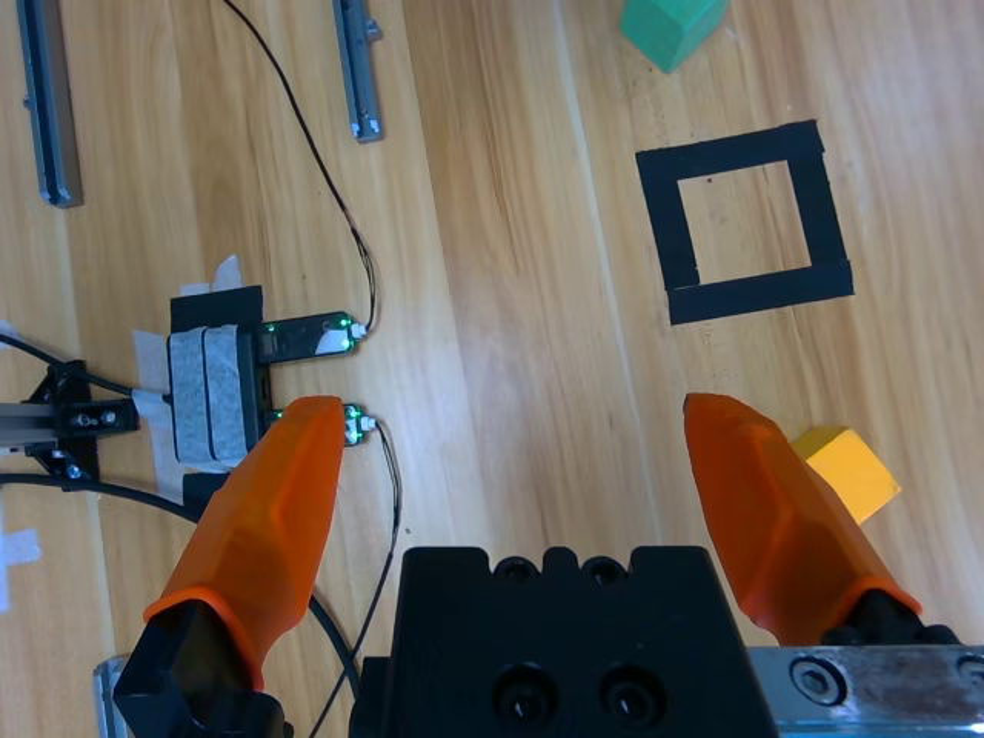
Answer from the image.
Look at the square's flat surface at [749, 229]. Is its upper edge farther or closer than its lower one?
farther
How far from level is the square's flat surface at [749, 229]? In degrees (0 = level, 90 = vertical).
0 degrees
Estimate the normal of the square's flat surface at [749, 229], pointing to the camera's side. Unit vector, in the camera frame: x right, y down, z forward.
x=-0.06, y=-0.09, z=-0.99
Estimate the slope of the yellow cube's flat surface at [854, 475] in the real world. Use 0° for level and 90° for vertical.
1 degree
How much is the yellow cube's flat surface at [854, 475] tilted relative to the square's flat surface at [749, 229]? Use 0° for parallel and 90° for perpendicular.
1 degree
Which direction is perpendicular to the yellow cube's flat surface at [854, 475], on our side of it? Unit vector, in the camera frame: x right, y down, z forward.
x=-0.08, y=-0.07, z=-0.99
